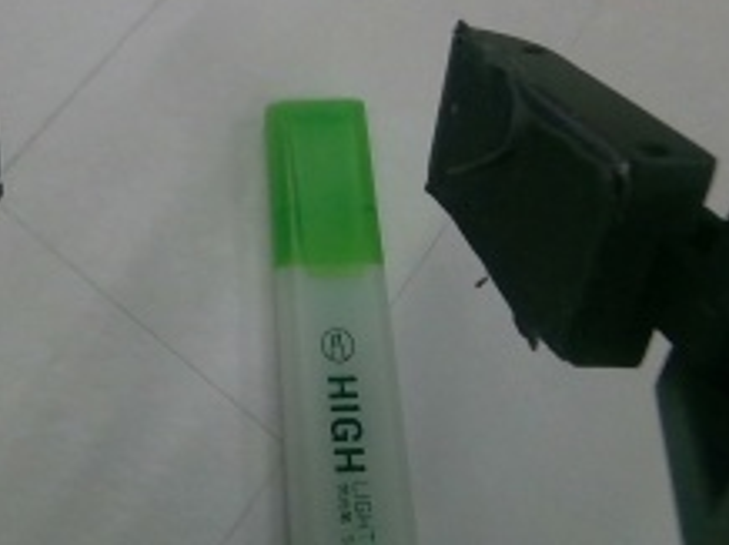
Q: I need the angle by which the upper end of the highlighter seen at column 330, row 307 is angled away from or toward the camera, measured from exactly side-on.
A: 6 degrees away from the camera
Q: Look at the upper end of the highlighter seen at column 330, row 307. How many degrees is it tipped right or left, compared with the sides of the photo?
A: 6 degrees left
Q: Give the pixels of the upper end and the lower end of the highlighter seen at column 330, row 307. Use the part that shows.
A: column 310, row 98 and column 353, row 544
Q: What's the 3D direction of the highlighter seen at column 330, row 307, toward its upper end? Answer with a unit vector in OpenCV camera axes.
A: (-0.09, -0.99, 0.14)
